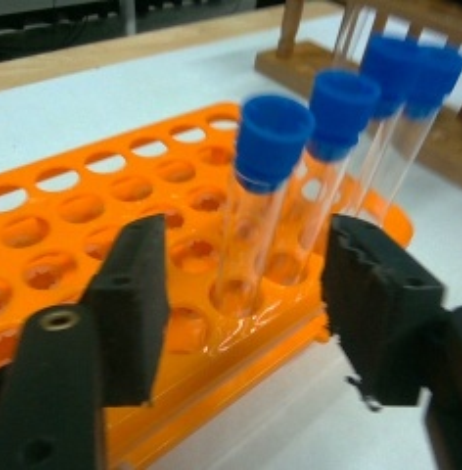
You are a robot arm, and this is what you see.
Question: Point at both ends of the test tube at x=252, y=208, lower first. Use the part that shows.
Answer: x=227, y=315 and x=279, y=96

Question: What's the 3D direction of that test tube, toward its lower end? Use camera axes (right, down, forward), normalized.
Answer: [-0.13, 0.67, 0.73]

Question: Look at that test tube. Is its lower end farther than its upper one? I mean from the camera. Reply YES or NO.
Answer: YES

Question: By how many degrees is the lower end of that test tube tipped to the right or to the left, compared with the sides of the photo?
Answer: to the left by 13 degrees

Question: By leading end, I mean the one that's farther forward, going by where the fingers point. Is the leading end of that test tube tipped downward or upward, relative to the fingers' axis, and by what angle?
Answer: downward by 59 degrees

